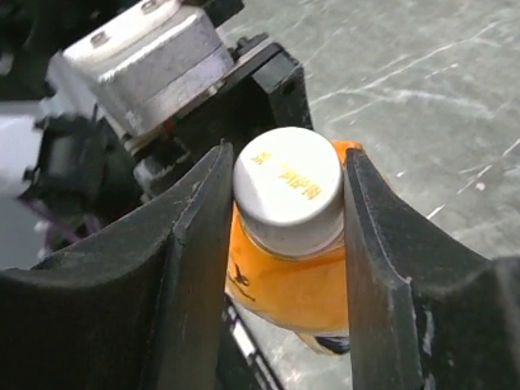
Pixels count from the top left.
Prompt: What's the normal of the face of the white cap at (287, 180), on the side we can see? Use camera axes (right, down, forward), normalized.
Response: x=-0.15, y=-0.40, z=-0.90

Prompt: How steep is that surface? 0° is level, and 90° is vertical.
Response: 16°.

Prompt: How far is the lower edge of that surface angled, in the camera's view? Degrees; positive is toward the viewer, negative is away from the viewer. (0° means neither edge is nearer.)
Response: 25

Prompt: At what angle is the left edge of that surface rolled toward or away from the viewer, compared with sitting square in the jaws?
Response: 4° away from the viewer.

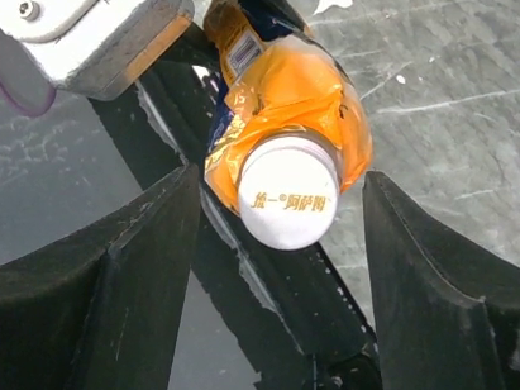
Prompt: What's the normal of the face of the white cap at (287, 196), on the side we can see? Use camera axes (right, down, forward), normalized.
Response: x=-0.12, y=0.22, z=-0.97

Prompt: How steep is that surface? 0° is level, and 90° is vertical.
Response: 12°.

